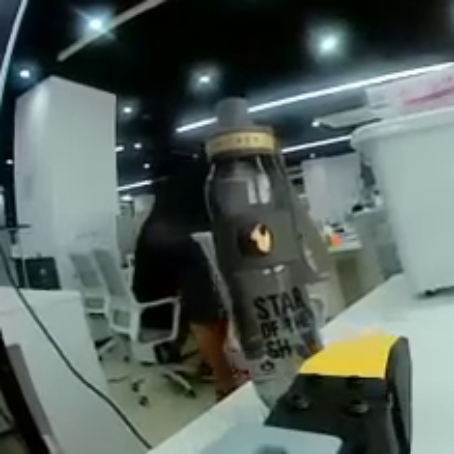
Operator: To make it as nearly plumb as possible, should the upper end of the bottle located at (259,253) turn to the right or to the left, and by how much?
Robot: turn it 2° to the left
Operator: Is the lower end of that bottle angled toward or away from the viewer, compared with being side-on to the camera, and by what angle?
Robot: 3° toward the viewer
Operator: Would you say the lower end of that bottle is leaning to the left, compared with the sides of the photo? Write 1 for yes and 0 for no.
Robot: 0
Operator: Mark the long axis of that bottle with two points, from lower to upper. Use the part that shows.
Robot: (299,401) and (244,99)
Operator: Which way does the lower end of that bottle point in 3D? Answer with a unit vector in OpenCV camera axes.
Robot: x=0.12, y=0.99, z=-0.11
